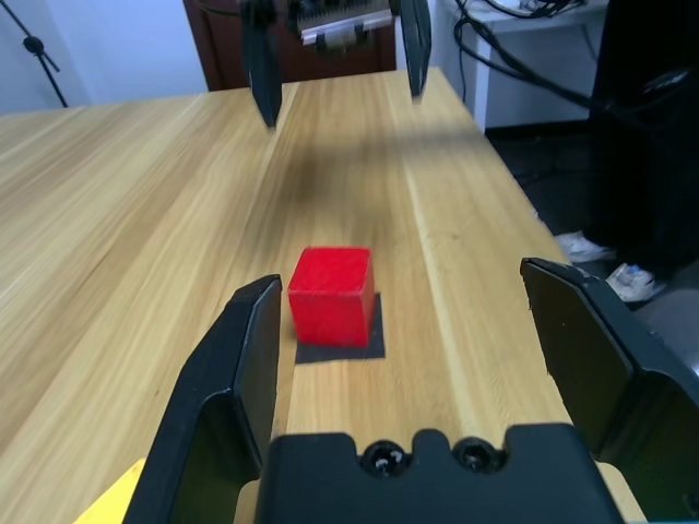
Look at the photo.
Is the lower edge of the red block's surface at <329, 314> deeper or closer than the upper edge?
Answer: deeper
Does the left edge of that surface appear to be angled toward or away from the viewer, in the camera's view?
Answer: away
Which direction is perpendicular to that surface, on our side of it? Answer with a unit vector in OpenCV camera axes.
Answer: x=-0.14, y=0.61, z=-0.78
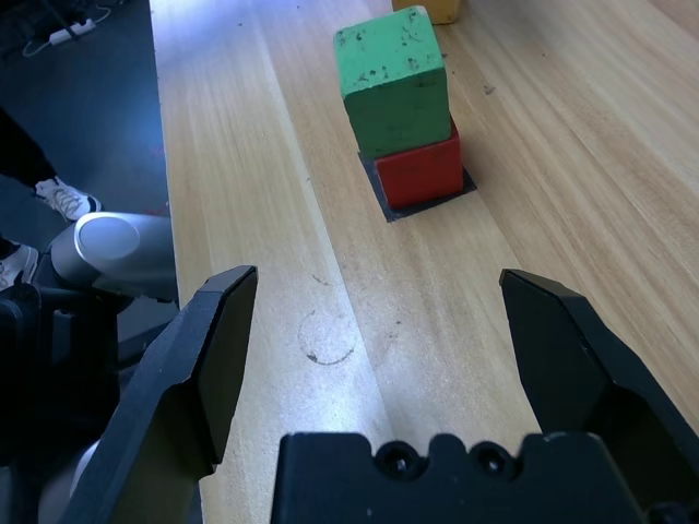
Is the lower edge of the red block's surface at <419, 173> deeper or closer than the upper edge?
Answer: deeper
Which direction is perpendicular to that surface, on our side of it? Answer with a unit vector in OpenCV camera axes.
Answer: x=0.12, y=0.84, z=-0.53
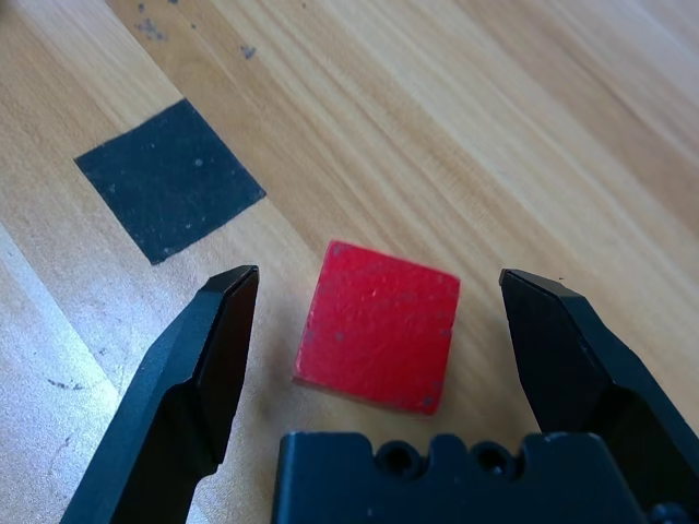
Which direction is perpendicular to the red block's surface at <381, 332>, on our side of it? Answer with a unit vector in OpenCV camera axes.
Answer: x=0.12, y=-0.31, z=-0.94
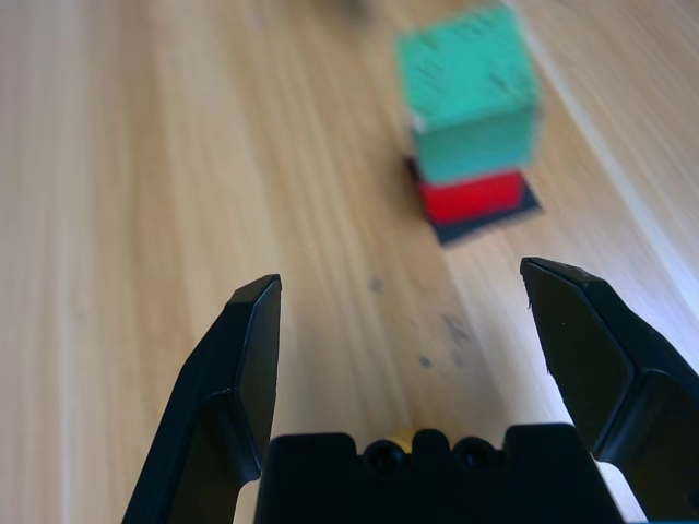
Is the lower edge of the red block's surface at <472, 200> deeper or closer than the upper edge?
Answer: deeper
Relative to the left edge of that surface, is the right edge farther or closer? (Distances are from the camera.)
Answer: farther
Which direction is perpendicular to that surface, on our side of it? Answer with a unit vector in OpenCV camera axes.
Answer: x=0.11, y=0.93, z=-0.35
